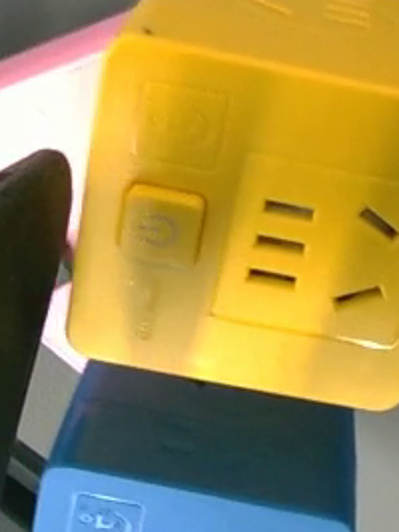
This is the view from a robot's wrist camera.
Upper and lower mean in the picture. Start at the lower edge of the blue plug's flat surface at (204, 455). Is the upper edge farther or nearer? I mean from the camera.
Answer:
Farther
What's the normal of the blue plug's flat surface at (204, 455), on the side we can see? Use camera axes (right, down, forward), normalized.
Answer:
x=0.09, y=-0.74, z=-0.67
